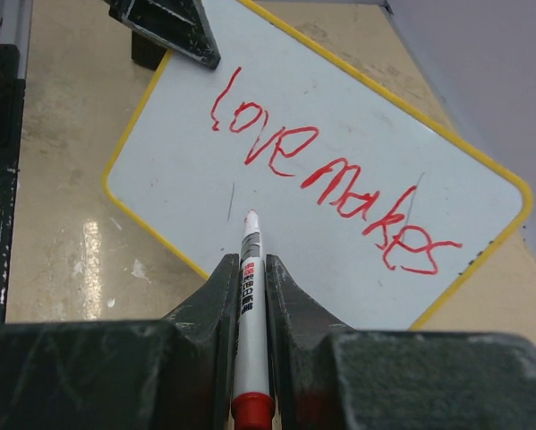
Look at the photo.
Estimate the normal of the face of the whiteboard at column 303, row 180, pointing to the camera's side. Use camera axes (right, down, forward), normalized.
x=-0.22, y=0.07, z=-0.97
